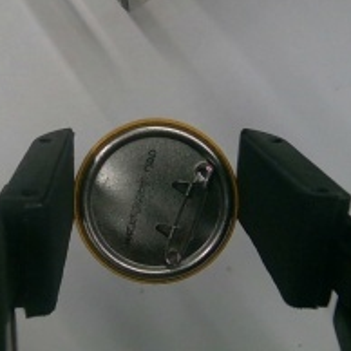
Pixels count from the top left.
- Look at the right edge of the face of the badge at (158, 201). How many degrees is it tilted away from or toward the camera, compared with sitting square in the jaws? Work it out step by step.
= Normal (right, down, forward): (0.13, 0.02, -0.99)
Line between the fingertips: (0.99, 0.00, 0.14)
Result: toward by 1 degree
